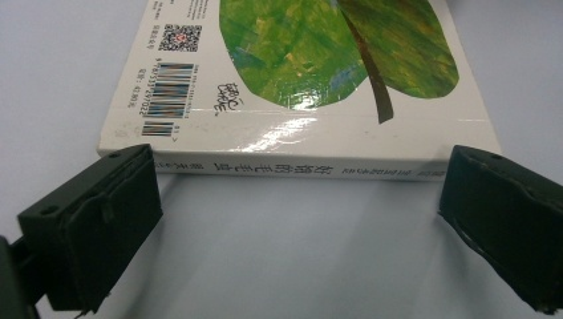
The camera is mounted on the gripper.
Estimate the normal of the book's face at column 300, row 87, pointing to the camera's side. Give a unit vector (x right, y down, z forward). (0.02, -0.41, -0.91)
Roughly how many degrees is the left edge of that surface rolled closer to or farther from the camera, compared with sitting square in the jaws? 1 deg closer
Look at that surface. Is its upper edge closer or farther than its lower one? Farther
